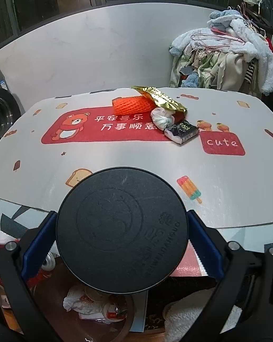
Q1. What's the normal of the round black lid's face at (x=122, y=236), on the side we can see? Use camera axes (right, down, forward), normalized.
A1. x=0.02, y=-0.46, z=-0.89

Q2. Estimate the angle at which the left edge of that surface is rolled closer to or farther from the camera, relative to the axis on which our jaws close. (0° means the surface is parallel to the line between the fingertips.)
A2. Farther by 3 degrees.

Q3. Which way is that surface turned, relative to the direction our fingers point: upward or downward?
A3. Up.

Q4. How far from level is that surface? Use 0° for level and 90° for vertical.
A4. 16 degrees.

